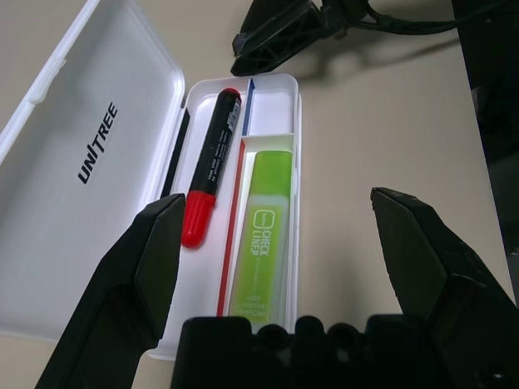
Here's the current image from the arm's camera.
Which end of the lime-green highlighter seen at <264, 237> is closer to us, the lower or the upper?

lower

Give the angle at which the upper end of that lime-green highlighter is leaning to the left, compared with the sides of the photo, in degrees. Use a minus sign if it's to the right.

-7

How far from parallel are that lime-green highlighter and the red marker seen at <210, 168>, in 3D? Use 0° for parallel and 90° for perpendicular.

3 degrees

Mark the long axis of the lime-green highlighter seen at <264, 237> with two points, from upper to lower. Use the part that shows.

<274, 150> and <253, 330>

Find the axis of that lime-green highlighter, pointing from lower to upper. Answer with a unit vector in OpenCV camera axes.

[0.11, -0.86, 0.50]

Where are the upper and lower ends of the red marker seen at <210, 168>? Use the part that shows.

<232, 88> and <188, 247>

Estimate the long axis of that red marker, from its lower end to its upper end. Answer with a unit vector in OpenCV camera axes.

[0.16, -0.87, 0.47]

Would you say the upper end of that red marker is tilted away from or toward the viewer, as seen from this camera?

away

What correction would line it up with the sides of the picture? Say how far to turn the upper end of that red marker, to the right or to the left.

turn it left by 16 degrees

